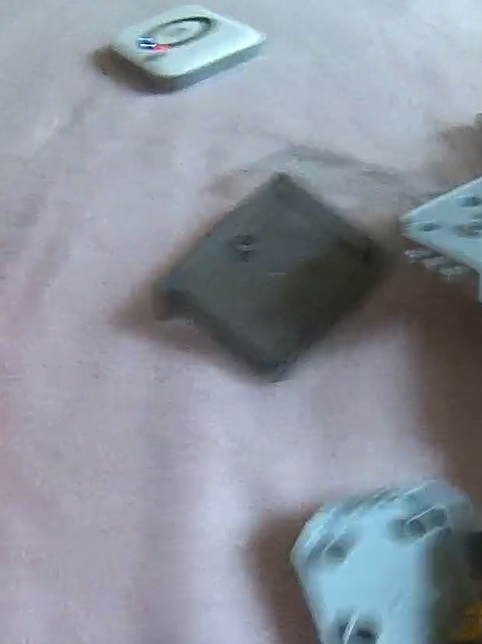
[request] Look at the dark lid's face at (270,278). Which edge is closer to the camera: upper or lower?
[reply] Lower
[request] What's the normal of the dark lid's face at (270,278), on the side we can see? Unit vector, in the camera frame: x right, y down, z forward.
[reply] [0.05, -0.37, -0.93]
